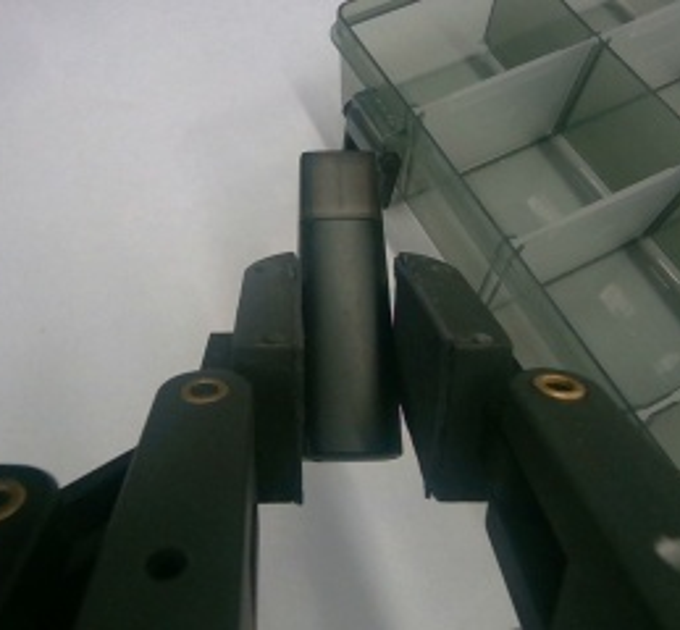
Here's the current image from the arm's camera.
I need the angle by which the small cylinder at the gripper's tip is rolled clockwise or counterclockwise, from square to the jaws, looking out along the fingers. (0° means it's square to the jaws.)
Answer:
3° counterclockwise
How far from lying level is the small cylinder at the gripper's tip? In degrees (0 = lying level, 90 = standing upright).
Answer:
2°
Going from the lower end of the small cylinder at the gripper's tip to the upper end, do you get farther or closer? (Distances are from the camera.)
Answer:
Farther
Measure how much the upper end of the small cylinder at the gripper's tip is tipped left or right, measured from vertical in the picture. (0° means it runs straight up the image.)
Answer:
4° left
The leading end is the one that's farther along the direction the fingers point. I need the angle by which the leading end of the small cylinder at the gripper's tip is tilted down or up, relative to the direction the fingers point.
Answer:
46° up
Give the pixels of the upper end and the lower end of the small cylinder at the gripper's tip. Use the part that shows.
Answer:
(334, 151) and (355, 459)
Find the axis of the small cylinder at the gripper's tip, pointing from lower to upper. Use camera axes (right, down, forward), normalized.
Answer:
(-0.06, -0.90, 0.44)
